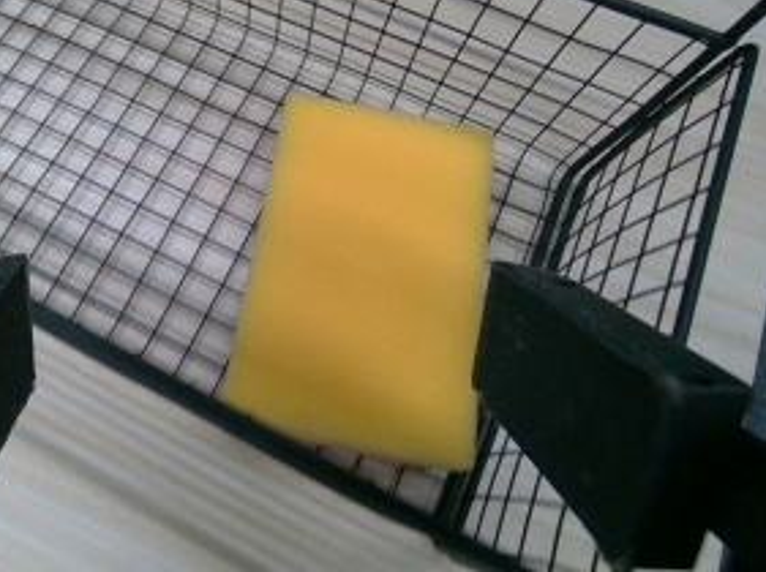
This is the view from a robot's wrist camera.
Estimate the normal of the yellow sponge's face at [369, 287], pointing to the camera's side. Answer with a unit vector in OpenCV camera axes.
[0.25, -0.29, -0.92]
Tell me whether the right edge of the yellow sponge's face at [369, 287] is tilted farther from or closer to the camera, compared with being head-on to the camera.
Farther.
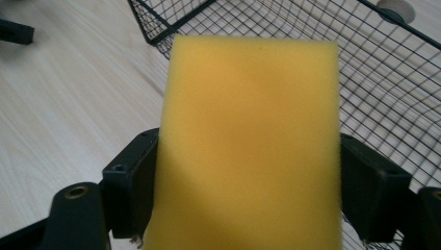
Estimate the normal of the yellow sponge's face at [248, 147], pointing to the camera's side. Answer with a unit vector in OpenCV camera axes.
[-0.04, -0.17, -0.99]
